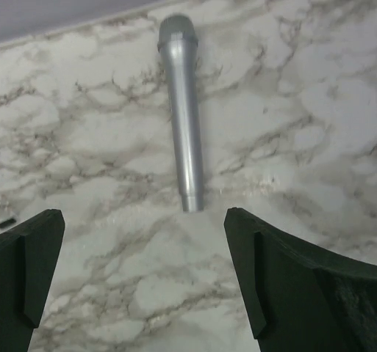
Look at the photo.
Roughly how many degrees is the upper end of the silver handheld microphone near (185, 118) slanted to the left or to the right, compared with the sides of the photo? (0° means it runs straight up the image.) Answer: left by 5 degrees
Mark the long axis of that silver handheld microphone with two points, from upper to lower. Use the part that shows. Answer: (176, 14) and (192, 211)
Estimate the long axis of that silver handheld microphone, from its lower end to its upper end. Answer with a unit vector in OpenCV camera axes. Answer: (-0.08, -1.00, 0.02)
